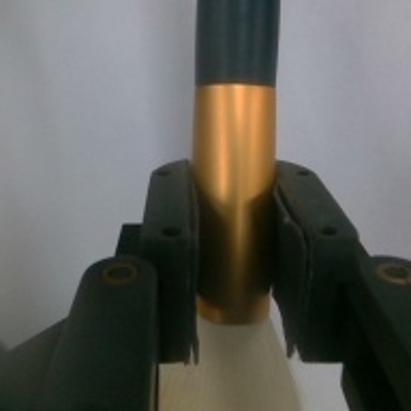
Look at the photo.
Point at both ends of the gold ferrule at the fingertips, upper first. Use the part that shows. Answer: [235, 84] and [235, 322]
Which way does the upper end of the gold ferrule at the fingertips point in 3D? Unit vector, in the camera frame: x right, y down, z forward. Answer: (0.00, -0.99, -0.14)
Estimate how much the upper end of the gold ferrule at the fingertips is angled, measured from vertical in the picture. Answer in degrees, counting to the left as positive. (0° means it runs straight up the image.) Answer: 0
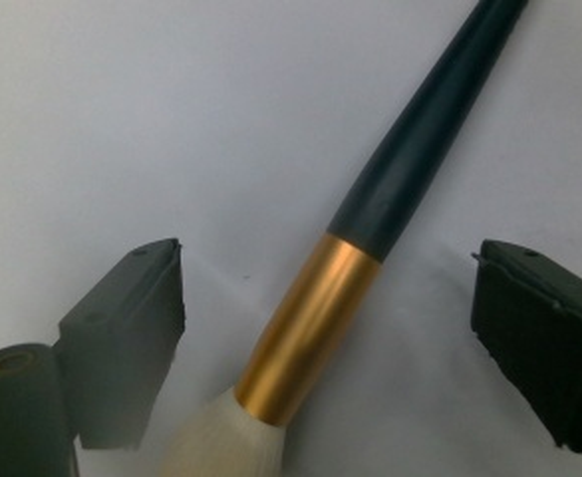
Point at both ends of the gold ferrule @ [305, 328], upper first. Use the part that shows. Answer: [353, 245] and [254, 417]
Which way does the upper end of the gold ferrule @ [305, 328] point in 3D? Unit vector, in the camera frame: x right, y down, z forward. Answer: (0.50, -0.86, 0.06)
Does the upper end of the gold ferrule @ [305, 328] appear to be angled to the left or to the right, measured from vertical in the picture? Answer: Right.
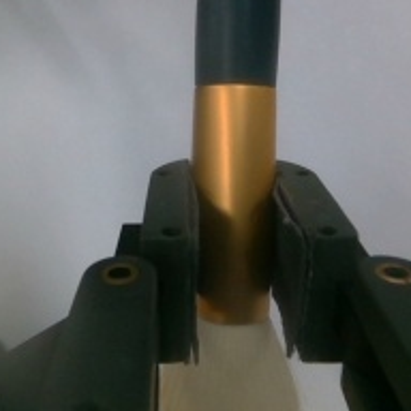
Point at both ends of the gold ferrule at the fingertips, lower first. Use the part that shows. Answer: [236, 324] and [233, 84]
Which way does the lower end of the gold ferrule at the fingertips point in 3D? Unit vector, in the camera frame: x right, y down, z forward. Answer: (0.03, 0.93, 0.37)
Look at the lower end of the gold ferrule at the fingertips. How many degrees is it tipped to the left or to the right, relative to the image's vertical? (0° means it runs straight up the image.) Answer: Right by 1 deg.
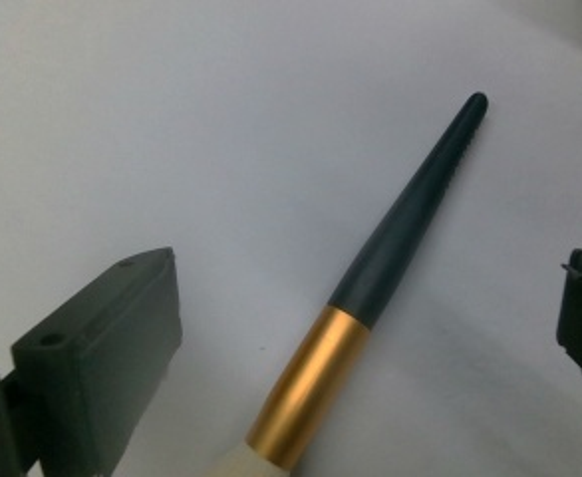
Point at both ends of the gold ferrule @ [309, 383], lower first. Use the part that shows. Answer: [267, 459] and [348, 315]
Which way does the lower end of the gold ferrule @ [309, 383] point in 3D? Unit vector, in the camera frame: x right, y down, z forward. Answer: (-0.53, 0.80, -0.30)
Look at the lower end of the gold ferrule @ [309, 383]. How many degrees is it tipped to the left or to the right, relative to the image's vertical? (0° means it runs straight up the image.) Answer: Left by 29 deg.
